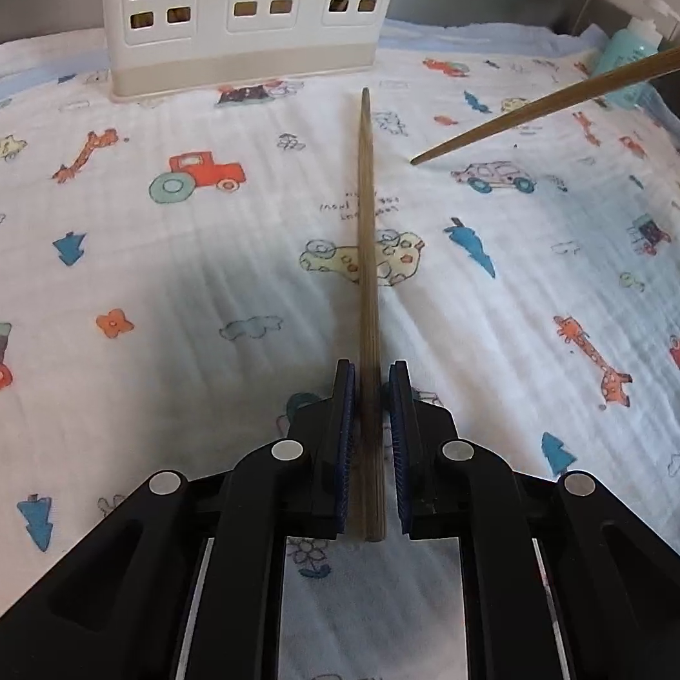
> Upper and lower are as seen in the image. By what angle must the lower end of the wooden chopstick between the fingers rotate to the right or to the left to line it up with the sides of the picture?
turn it 1 degree to the left
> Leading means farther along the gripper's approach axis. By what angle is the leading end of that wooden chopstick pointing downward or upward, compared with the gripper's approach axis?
40 degrees upward
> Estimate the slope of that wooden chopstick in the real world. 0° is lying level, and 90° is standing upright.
1 degree
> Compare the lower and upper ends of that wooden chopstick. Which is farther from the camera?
the upper end
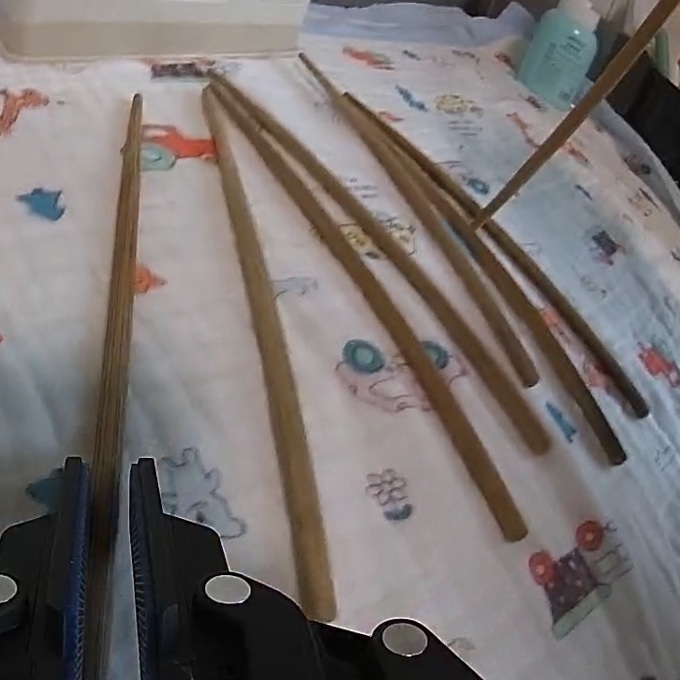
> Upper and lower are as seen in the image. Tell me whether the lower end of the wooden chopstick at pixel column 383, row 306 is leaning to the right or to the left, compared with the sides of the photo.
to the right
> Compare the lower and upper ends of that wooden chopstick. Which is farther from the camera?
the upper end
